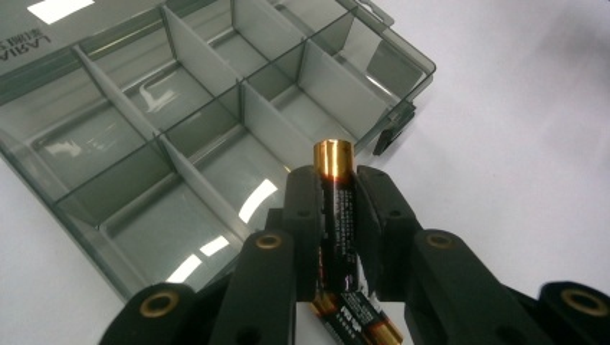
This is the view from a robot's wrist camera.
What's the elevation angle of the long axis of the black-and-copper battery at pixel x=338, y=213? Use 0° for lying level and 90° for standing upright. 7 deg
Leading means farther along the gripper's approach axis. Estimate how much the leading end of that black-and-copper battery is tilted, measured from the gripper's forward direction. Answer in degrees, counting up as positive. 58
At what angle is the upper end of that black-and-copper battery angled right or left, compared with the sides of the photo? 3 deg left
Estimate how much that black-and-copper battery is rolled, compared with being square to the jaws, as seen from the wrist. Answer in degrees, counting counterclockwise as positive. 2
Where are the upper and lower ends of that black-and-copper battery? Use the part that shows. x=334, y=139 and x=342, y=292
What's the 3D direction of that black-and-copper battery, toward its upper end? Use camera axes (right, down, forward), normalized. (-0.02, -0.97, 0.25)
